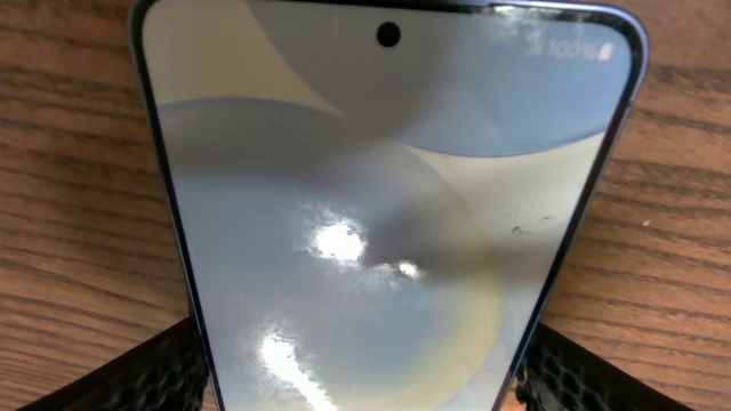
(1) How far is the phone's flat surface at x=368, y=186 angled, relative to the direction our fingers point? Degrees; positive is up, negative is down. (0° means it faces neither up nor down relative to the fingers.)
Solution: -3
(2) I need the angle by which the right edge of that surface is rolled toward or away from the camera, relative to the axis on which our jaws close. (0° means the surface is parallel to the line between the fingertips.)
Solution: toward the camera by 1°
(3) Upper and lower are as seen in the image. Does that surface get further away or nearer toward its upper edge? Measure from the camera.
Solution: nearer
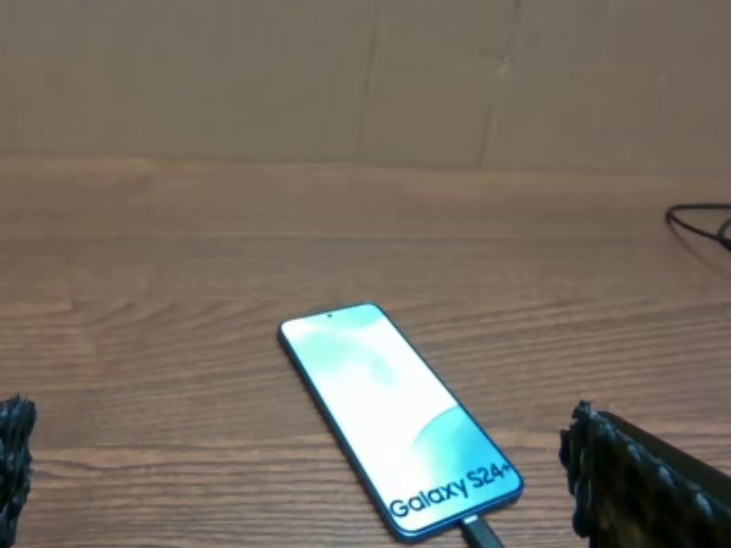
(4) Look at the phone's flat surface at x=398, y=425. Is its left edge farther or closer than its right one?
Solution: closer
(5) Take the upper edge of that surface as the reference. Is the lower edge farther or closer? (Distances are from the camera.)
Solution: closer
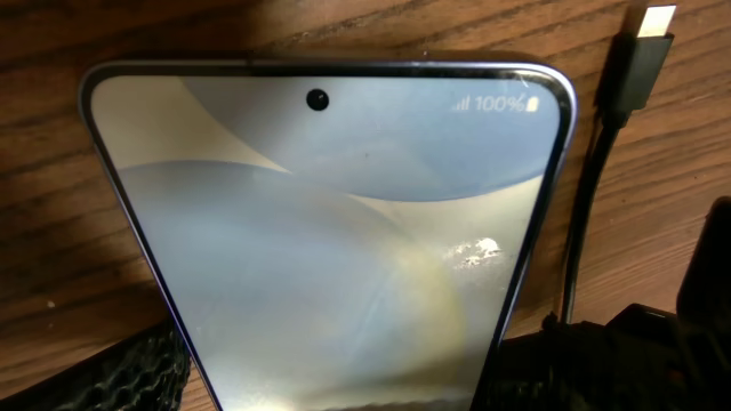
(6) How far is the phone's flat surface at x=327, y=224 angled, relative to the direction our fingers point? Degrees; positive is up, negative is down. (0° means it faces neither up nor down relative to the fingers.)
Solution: -4
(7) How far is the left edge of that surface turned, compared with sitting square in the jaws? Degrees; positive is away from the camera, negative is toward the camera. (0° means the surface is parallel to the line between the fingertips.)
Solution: -8
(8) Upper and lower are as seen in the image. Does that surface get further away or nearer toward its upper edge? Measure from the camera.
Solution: nearer
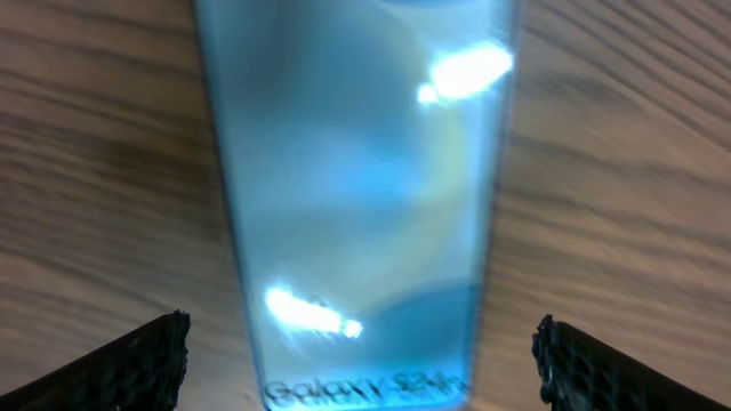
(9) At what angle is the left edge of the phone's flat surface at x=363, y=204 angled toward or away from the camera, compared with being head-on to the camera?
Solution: toward the camera by 2°
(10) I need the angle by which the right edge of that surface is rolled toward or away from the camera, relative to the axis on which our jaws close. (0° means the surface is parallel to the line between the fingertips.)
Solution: away from the camera by 3°
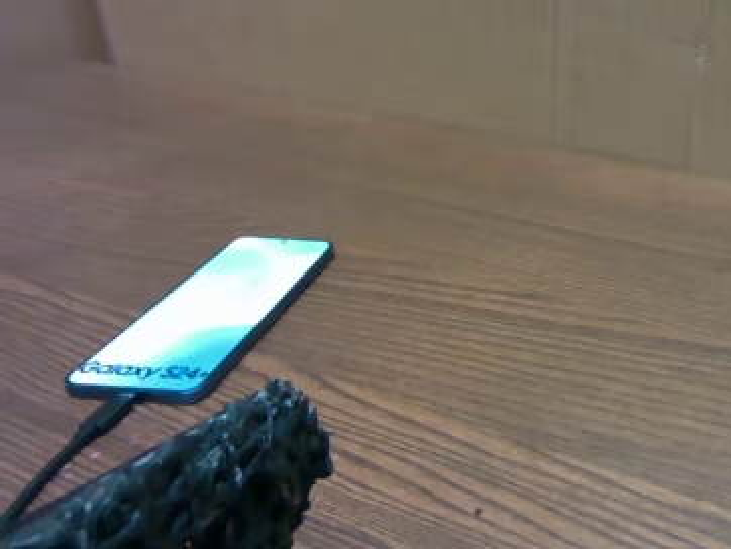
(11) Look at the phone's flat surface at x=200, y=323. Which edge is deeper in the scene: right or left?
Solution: the left edge
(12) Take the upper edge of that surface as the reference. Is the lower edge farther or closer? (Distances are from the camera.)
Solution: closer
